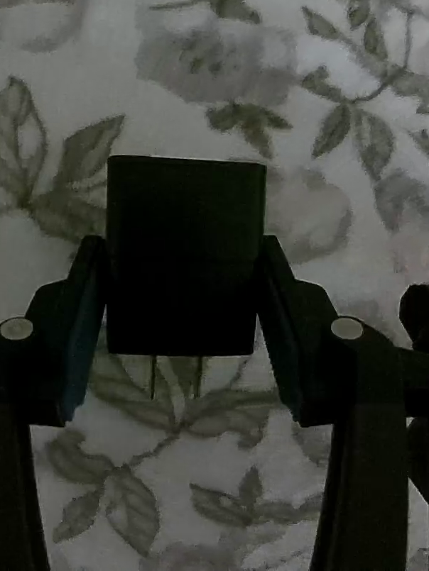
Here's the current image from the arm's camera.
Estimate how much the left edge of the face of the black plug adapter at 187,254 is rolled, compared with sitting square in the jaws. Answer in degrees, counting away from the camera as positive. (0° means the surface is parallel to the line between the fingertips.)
-1

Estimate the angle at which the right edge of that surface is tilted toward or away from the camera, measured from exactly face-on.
Away by 4°

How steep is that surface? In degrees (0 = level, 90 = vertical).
21°

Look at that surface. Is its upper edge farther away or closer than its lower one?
Closer

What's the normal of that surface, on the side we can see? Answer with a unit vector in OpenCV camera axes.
[0.12, 0.28, -0.95]

